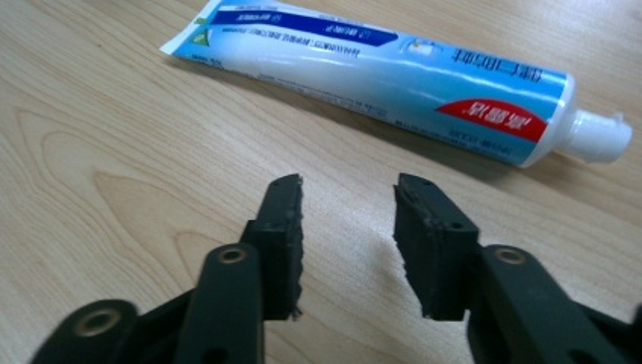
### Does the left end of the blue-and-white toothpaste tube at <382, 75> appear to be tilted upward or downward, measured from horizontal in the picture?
up

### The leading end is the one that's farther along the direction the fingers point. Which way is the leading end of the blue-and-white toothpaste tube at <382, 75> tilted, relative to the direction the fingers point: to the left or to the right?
left

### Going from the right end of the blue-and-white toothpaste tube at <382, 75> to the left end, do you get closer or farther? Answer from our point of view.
farther

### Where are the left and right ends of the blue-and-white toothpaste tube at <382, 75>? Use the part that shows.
<164, 13> and <625, 147>

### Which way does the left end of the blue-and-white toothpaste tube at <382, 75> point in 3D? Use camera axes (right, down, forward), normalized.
(-0.86, -0.38, 0.34)

